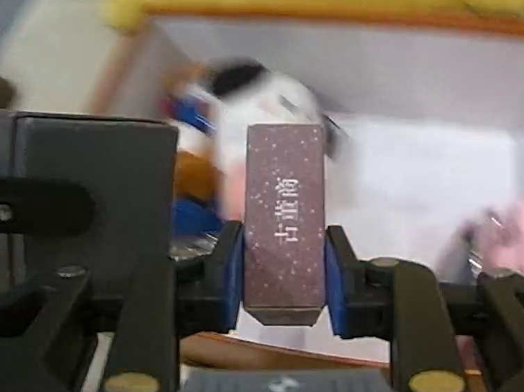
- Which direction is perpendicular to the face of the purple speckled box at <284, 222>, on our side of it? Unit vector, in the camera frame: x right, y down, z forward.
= [-0.06, -0.26, -0.96]
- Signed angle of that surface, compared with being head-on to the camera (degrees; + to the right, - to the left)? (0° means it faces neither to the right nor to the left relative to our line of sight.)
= -1
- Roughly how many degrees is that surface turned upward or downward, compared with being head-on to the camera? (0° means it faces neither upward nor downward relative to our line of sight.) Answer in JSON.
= {"direction": "up", "degrees": 12}
